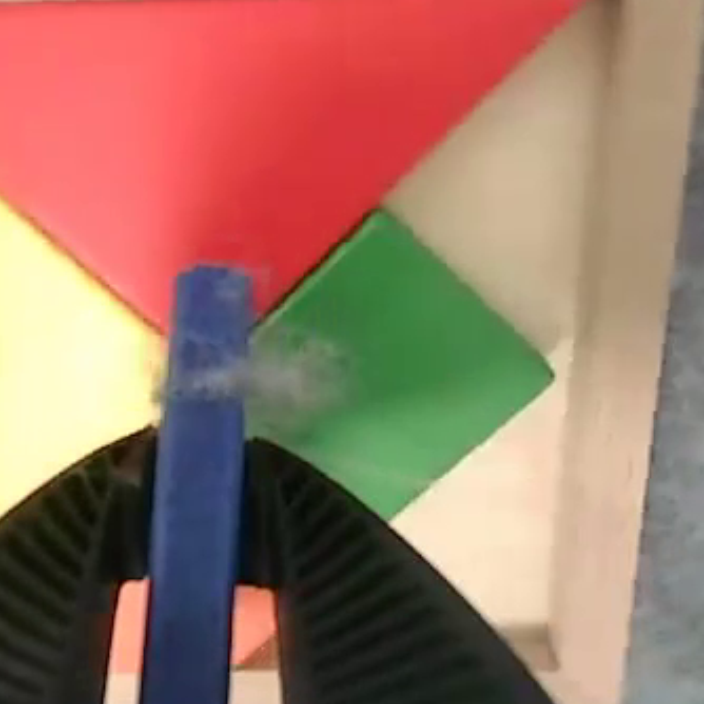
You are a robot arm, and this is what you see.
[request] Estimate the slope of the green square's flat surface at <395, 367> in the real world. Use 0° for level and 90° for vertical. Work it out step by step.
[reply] Normal (right, down, forward): x=0.06, y=0.40, z=-0.91
Up: x=0.00, y=0.41, z=-0.91
Result: 3°
